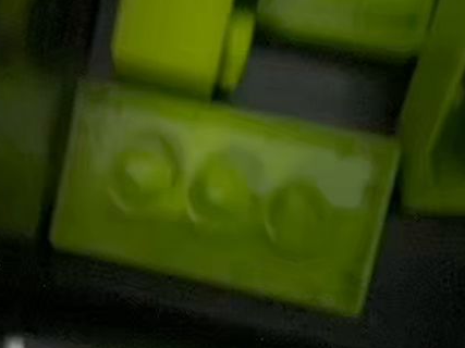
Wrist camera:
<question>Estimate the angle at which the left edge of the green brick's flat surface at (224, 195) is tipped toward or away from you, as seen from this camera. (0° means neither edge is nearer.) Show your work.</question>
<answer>Normal (right, down, forward): x=0.03, y=-0.07, z=-1.00
Result: 1° toward</answer>
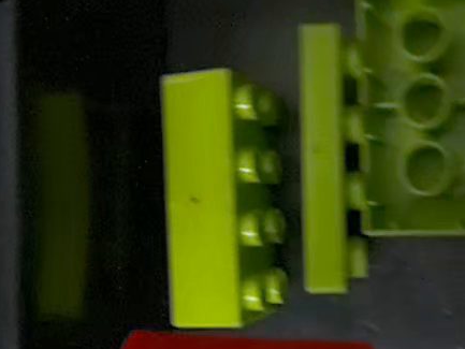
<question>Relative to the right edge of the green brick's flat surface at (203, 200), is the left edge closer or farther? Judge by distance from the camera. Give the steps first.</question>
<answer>Normal (right, down, forward): x=-0.33, y=-0.04, z=-0.94
Result: farther</answer>
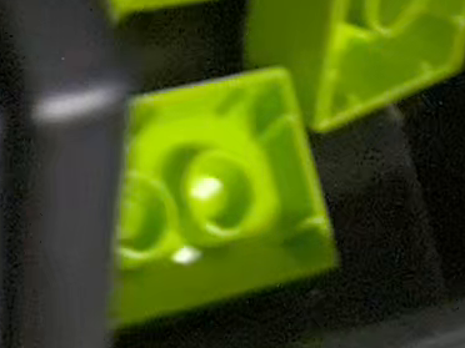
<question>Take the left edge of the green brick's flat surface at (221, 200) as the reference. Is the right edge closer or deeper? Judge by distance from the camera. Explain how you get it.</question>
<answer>Normal (right, down, forward): x=0.39, y=-0.32, z=-0.86
Result: deeper</answer>
